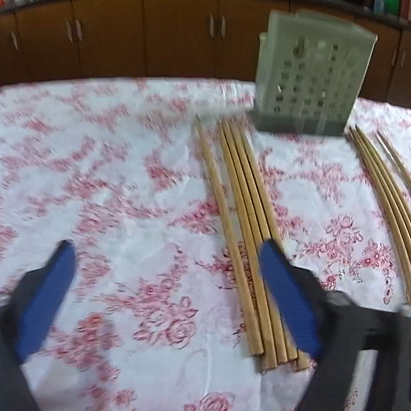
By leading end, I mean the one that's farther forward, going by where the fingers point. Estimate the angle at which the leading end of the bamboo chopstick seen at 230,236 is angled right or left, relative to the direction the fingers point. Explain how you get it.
Ends: upper 196,117; lower 258,355
Axis, lower to upper (right, down, forward): (-0.16, -0.72, 0.67)
Fingers: (-0.13, -0.37, 0.92)
Result: 4 degrees left.
